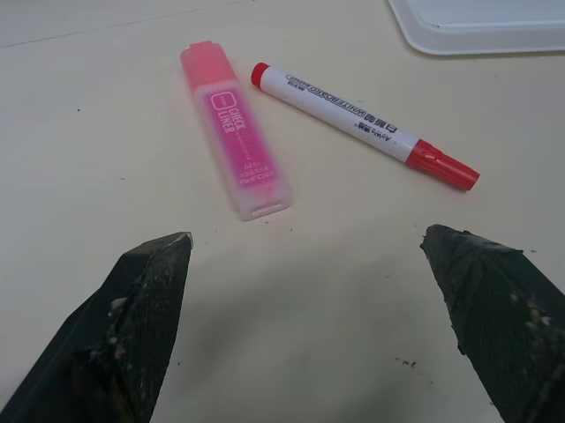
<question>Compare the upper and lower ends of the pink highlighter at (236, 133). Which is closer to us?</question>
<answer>lower</answer>
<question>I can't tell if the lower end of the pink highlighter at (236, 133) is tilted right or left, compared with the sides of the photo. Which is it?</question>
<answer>right</answer>
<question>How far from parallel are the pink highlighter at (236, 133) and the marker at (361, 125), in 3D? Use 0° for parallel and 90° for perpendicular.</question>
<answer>35 deg</answer>
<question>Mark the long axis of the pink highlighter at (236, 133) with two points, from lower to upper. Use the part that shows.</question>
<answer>(269, 215) and (198, 42)</answer>
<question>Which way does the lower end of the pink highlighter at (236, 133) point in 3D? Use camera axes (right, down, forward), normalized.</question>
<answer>(0.36, 0.82, -0.44)</answer>
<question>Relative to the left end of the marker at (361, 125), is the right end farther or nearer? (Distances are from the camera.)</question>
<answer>nearer</answer>
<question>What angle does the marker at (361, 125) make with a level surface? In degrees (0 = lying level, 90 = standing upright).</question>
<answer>1 deg</answer>
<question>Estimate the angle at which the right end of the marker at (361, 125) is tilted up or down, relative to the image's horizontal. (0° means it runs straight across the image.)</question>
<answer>27 deg down</answer>
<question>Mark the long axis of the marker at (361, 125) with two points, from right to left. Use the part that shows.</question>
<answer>(475, 183) and (253, 70)</answer>
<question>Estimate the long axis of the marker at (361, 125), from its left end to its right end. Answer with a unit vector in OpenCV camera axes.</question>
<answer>(0.83, 0.51, -0.24)</answer>
